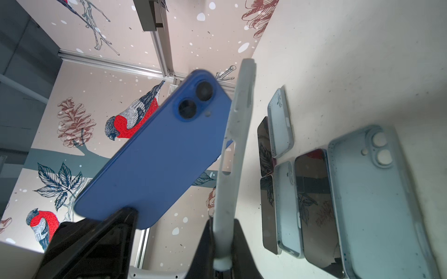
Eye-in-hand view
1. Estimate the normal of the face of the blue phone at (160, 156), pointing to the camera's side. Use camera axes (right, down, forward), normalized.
(0.36, 0.44, -0.82)
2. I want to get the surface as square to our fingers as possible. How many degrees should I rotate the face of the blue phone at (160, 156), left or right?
turn it left by 20 degrees
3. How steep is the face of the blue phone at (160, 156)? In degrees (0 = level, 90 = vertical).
73 degrees
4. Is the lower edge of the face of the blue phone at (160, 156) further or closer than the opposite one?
further
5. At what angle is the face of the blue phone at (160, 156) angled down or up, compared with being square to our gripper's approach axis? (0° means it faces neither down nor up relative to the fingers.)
down by 1 degree
